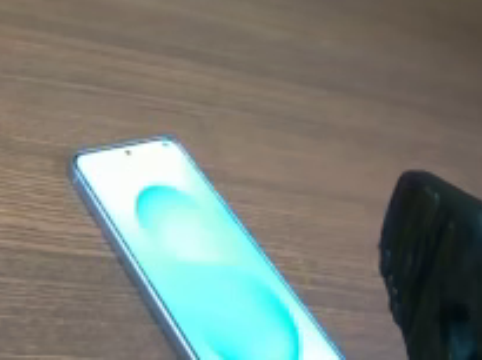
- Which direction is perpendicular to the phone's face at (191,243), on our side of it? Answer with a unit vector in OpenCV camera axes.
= x=0.48, y=-0.65, z=-0.59
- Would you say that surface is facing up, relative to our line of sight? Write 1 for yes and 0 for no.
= 1
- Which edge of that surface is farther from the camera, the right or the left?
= right
